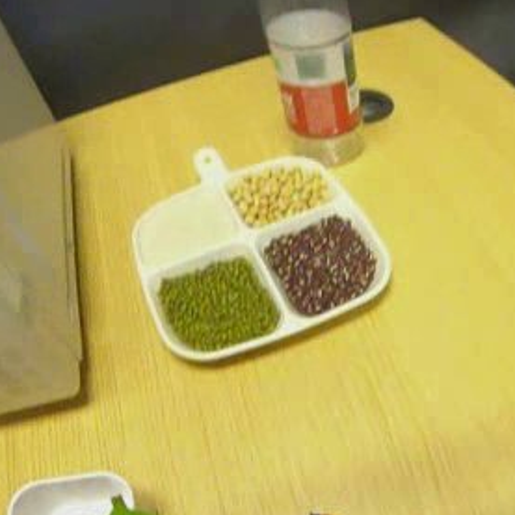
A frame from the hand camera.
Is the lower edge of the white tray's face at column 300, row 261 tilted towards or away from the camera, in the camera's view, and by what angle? Towards by 39°.
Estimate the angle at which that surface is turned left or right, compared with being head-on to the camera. Left by 11°.
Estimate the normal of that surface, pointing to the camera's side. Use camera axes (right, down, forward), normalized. (-0.21, -0.62, -0.75)
